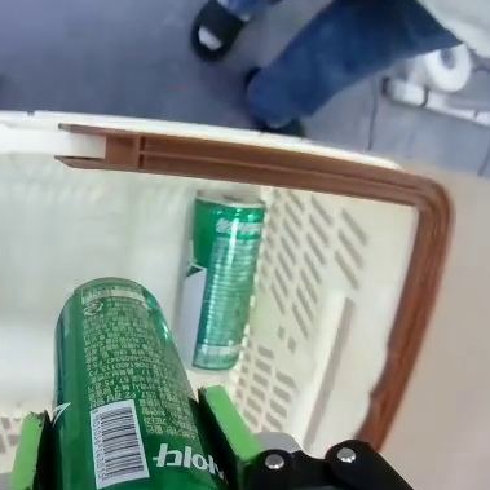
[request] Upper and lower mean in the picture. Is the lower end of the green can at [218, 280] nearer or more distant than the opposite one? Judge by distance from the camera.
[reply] more distant
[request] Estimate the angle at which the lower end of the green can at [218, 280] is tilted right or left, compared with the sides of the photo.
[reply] 9 degrees left
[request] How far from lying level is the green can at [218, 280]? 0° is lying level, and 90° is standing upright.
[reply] 4 degrees
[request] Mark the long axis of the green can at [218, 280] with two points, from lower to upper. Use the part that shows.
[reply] [204, 370] and [231, 189]
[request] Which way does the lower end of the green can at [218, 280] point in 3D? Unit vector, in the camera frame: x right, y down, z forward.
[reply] [-0.15, 0.97, 0.18]
